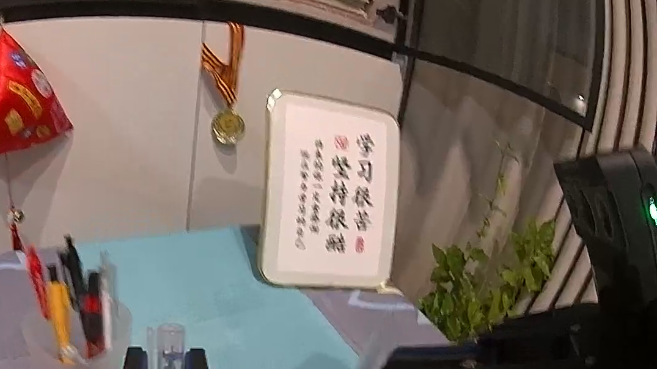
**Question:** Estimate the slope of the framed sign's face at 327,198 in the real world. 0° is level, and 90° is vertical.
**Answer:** 65°

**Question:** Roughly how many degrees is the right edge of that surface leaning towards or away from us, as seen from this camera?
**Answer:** 25° away

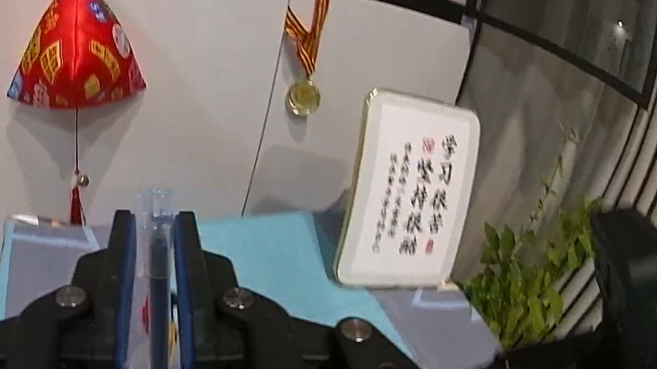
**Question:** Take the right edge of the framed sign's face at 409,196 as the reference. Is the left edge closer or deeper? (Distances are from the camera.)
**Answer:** Closer

